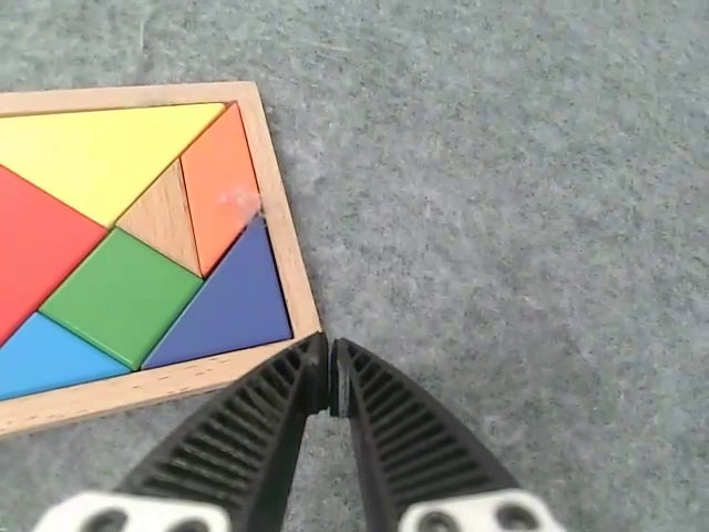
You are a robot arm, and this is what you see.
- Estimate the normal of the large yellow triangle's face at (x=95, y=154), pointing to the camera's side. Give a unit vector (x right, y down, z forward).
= (0.22, -0.44, -0.87)
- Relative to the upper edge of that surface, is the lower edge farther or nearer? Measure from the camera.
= Nearer
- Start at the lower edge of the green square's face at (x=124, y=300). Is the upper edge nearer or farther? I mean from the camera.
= Farther
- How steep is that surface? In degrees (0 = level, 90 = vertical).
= 0°
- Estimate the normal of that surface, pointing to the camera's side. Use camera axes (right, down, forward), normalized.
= (0.24, -0.42, -0.87)
